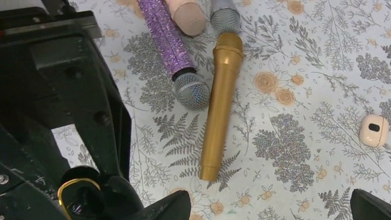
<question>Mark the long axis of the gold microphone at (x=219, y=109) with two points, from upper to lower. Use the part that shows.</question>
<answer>(x=232, y=32) and (x=207, y=180)</answer>
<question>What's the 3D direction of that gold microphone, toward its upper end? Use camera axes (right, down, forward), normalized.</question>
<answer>(0.19, -0.95, 0.27)</answer>
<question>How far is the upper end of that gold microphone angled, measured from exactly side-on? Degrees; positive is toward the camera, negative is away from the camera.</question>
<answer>-18</answer>
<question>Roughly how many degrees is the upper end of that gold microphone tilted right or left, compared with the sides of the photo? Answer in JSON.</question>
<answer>{"direction": "right", "degrees": 10}</answer>
